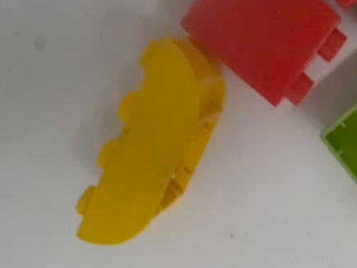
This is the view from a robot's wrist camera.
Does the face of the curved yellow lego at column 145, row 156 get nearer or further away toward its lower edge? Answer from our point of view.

Further away.

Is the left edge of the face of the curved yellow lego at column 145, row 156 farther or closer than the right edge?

Farther.

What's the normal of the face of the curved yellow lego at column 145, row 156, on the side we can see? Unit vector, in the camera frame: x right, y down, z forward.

x=-0.32, y=0.16, z=-0.93

